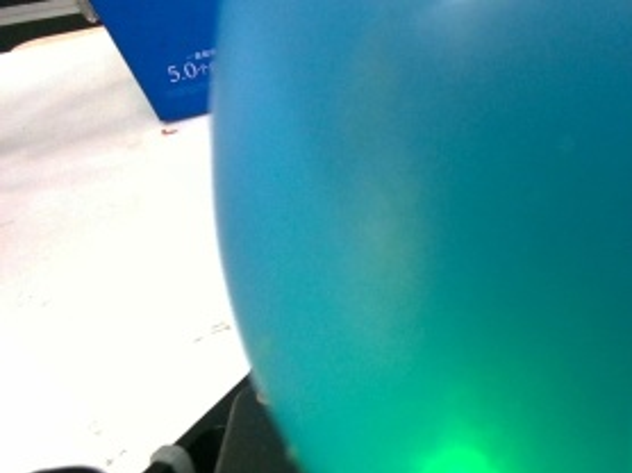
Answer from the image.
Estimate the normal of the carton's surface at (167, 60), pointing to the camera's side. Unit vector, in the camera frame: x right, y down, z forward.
(0.17, 0.60, -0.78)
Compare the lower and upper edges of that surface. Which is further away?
lower
